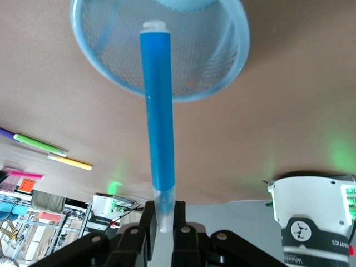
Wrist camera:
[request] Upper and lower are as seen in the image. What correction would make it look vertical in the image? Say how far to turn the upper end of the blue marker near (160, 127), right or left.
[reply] Turn it 4° right.
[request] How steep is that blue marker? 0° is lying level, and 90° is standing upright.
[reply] 35°.
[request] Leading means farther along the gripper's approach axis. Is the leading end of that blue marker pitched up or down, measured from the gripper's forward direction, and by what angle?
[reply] 70° down.
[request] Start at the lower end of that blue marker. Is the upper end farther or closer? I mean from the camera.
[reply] Closer.
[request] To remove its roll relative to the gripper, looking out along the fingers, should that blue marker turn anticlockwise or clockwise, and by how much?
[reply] Turn it 1° clockwise.
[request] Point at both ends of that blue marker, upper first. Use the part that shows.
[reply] (153, 20) and (166, 232)
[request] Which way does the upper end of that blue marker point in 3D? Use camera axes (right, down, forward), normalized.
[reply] x=-0.02, y=-0.90, z=-0.44
